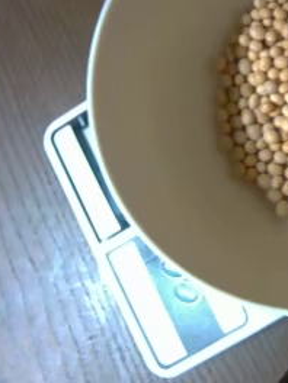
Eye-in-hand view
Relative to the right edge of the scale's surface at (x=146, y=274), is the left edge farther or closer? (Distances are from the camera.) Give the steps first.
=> Normal (right, down, forward): x=-0.54, y=0.10, z=-0.84
Result: Farther.
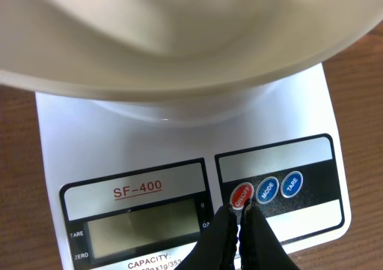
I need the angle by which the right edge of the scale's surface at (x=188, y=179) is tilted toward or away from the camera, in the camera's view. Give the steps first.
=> Normal (right, down, forward): x=0.00, y=-0.04, z=-1.00
Result: 0 deg.
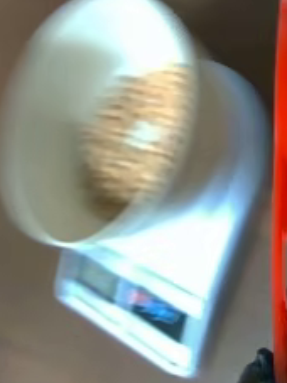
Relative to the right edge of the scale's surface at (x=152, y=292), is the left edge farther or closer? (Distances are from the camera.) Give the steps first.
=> Normal (right, down, forward): x=-0.72, y=-0.03, z=-0.70
Result: Farther.
